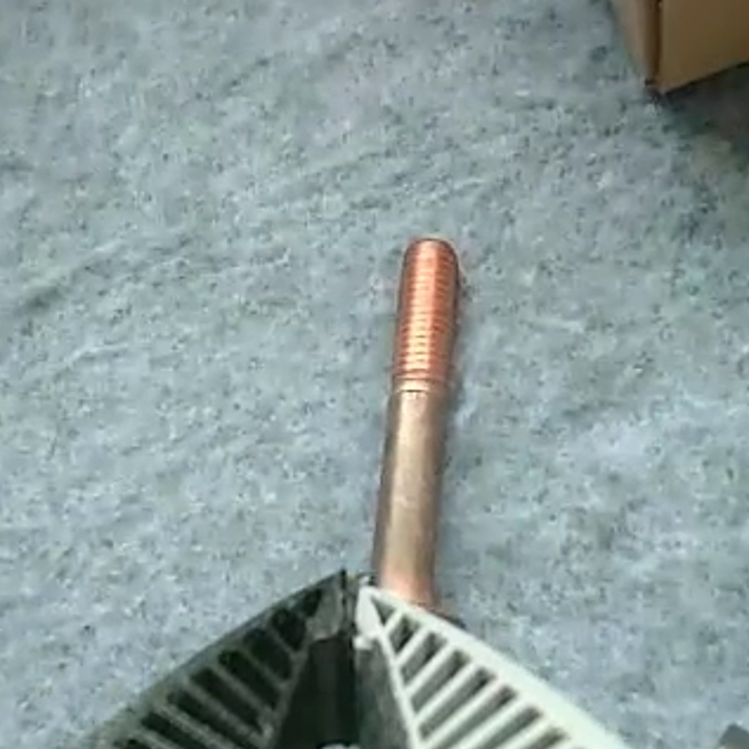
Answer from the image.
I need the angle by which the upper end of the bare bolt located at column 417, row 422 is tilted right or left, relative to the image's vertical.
Right by 6°.
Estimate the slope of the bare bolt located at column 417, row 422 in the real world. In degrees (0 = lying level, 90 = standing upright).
6°.
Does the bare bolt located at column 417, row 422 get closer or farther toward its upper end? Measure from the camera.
Farther.
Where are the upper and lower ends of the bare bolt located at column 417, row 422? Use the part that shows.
column 437, row 239 and column 397, row 605
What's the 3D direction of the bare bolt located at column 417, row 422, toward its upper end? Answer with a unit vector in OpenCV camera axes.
x=0.12, y=-0.88, z=0.45
